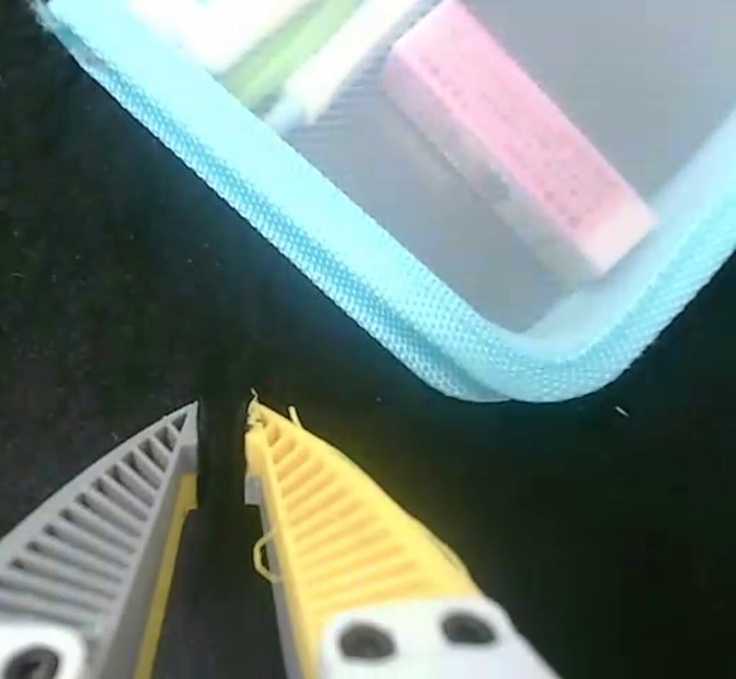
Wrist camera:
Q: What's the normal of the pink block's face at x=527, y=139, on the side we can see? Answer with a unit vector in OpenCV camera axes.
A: x=0.08, y=-0.04, z=-1.00
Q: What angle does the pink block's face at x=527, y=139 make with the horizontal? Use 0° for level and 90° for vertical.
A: 4°
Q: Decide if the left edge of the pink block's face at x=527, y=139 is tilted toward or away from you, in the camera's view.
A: toward
